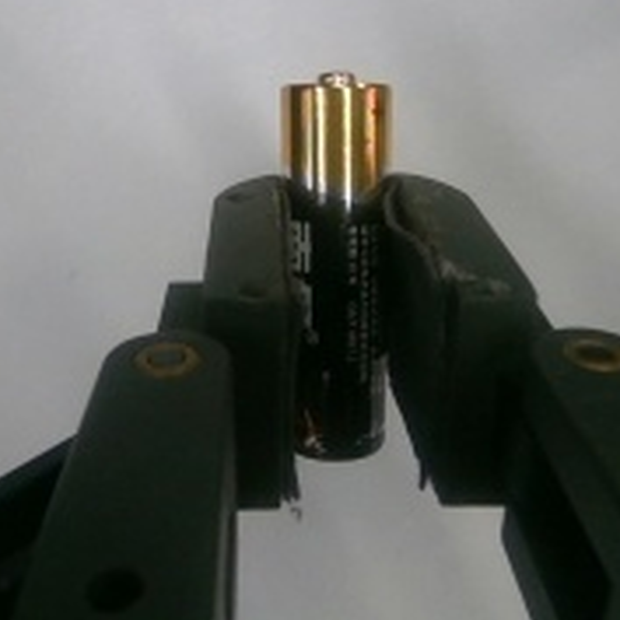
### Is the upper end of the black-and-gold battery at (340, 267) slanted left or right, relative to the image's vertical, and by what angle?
1 degree left

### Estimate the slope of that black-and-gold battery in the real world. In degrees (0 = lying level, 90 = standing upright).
10 degrees

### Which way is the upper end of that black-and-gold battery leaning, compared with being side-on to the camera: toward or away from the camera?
toward

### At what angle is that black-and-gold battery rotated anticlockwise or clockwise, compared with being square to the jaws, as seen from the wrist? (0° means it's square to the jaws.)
2 degrees anticlockwise

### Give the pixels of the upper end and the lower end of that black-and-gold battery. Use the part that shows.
(337, 75) and (342, 460)

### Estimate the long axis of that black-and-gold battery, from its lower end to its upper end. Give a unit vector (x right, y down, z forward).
(-0.02, -0.98, -0.20)

